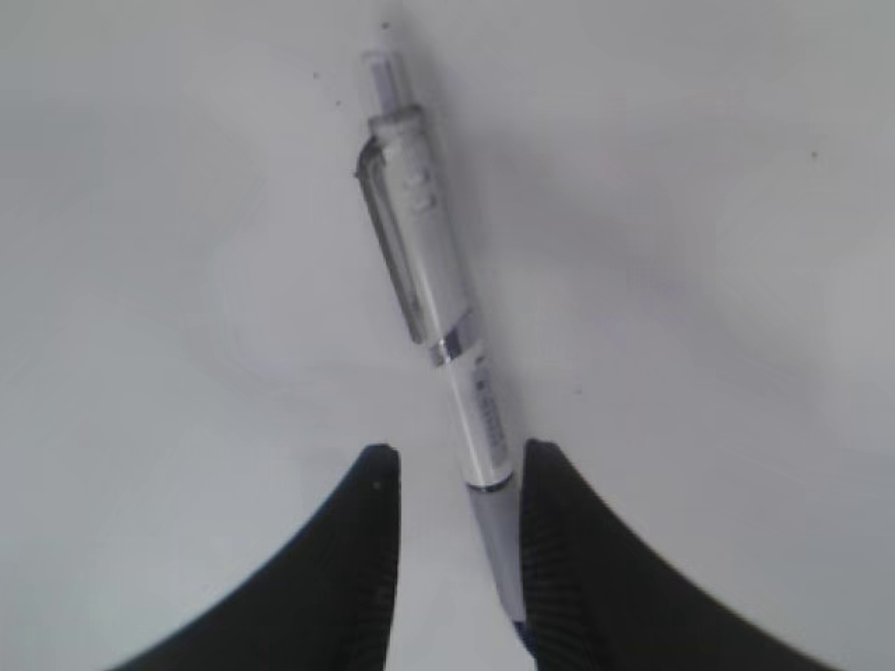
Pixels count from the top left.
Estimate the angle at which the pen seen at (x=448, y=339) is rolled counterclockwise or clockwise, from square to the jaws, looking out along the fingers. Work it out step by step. Ends: upper (x=365, y=54); lower (x=534, y=636)
Axis, lower to upper (right, down, forward): x=-0.26, y=-0.90, z=-0.35
Fingers: x=0.01, y=-0.39, z=0.92
Result: 16 degrees counterclockwise
